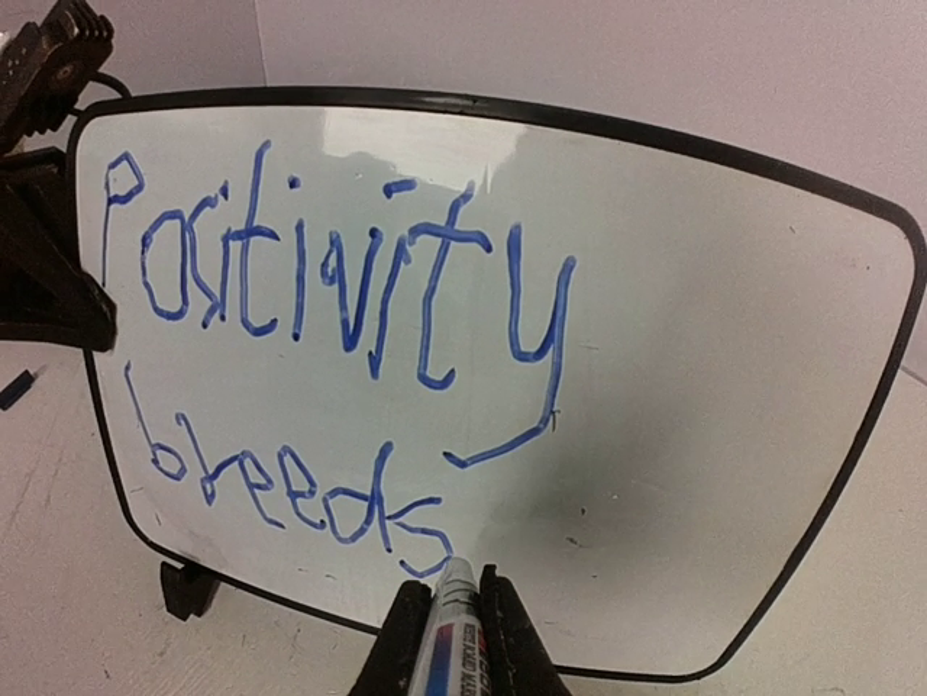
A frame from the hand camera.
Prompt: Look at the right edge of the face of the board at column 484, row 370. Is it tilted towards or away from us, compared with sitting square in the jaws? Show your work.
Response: Normal (right, down, forward): (-0.18, 0.36, -0.92)
Line between the fingertips: (1.00, -0.01, 0.02)
Result: towards us

